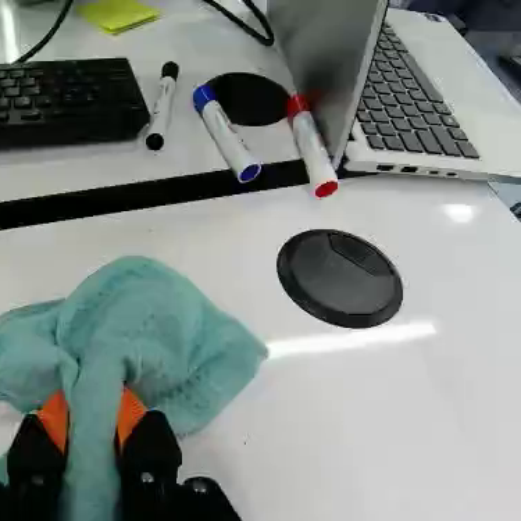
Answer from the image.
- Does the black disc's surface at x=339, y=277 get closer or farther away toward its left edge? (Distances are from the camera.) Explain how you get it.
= Normal (right, down, forward): (0.34, -0.61, -0.72)
Result: Closer.
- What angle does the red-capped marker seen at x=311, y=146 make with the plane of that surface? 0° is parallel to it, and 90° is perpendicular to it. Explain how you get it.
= Ends: lower x=329, y=194; upper x=291, y=96
Axis, upper to lower (right, down, forward): (0.20, 0.79, -0.58)
Other normal: (0.34, -0.61, -0.72)
Result: 0 degrees.
